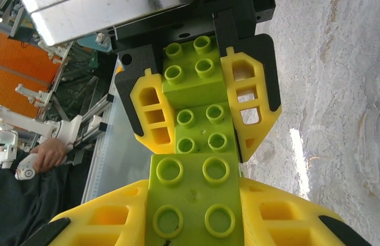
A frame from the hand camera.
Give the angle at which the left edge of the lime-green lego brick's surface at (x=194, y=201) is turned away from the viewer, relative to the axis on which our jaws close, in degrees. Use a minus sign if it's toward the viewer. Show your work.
Normal (right, down, forward): x=-0.06, y=-0.51, z=-0.85
Line between the fingertips: x=1.00, y=-0.02, z=-0.01
Result: 3
